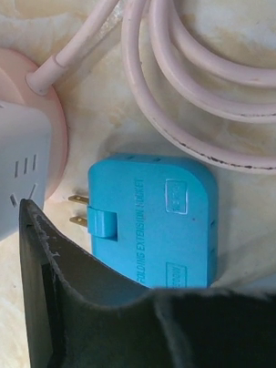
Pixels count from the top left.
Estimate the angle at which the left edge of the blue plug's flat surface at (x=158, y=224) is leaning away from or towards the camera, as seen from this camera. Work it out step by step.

Normal (right, down, forward): [-0.40, 0.25, -0.88]
Result: 23° away from the camera

